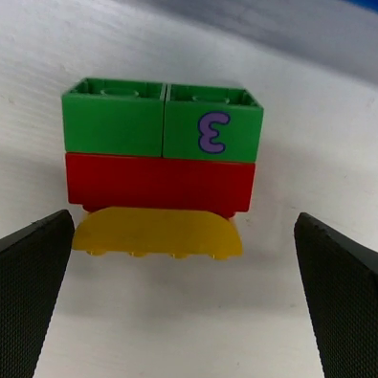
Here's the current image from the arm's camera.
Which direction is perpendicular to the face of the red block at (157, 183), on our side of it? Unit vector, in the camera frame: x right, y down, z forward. [0.03, 0.45, -0.89]
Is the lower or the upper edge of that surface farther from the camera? the lower edge
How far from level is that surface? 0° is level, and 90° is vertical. 1°
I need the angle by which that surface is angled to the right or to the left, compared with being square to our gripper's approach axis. to the right by 3°
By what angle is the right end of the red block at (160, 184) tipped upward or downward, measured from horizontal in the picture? downward by 4°
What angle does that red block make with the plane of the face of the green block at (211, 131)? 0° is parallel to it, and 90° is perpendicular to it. 1°
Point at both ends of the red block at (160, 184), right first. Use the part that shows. (253, 190) and (64, 178)
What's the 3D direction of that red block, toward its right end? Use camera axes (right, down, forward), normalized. [1.00, 0.07, 0.06]
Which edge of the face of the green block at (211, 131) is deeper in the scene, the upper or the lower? the lower edge
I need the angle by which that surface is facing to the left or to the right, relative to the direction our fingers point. to the right by 4°
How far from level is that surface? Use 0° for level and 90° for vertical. 1°
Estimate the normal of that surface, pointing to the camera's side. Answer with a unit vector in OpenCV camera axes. [0.04, 0.43, -0.90]
